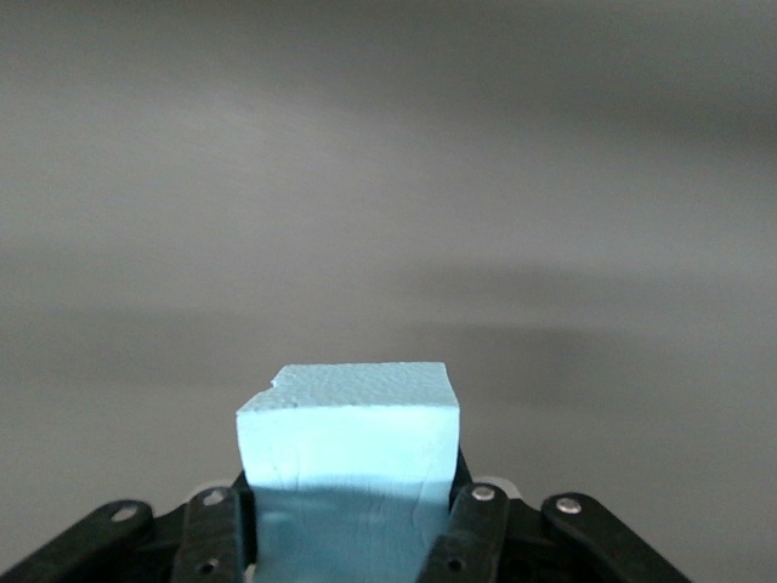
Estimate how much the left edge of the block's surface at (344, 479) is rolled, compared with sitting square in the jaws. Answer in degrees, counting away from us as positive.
-1
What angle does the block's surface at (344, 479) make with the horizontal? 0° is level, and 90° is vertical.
12°
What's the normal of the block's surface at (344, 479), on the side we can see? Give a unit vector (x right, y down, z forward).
[0.00, 0.00, -1.00]
